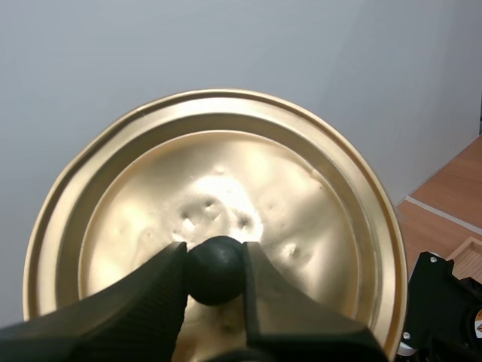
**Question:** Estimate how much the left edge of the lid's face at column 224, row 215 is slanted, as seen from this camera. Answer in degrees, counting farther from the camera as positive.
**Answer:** 5

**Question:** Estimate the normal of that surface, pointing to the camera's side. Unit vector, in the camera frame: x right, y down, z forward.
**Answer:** [-0.04, -0.19, -0.98]

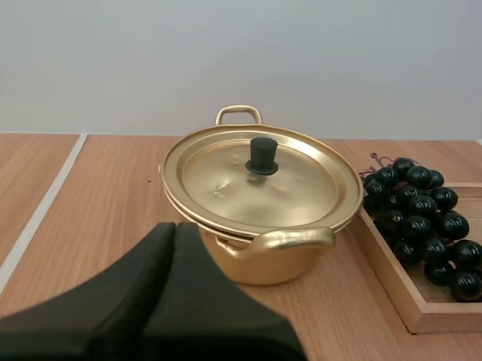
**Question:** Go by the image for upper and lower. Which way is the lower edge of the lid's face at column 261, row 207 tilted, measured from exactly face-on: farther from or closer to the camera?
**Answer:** Closer

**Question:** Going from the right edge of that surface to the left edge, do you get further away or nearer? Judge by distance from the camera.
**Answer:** Nearer

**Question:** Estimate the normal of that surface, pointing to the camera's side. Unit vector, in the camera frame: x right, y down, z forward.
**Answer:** [0.10, -0.81, -0.57]

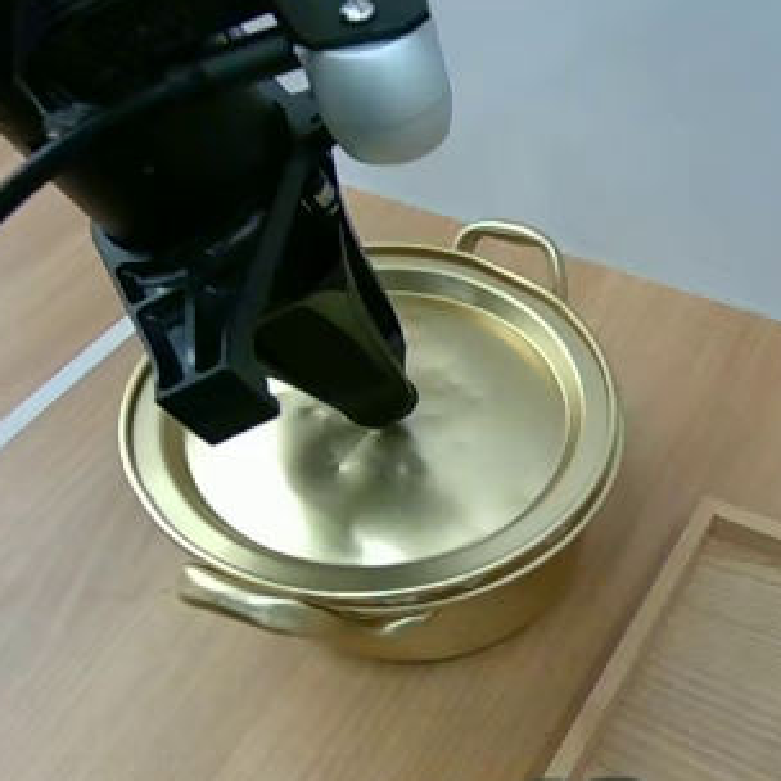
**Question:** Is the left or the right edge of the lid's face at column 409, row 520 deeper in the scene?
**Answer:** Left

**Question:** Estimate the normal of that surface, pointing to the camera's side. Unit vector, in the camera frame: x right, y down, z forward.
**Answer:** [-0.14, -0.69, -0.71]

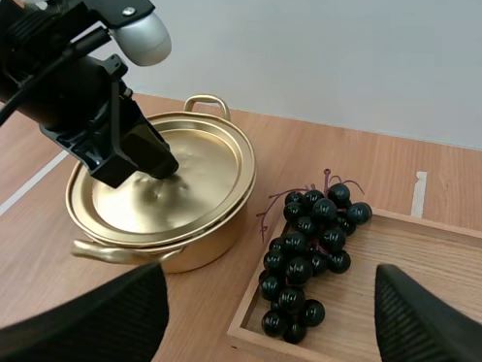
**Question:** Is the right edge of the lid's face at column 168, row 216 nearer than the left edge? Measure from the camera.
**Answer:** Yes

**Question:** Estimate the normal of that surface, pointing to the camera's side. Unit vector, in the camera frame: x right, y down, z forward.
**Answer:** [-0.14, -0.69, -0.71]

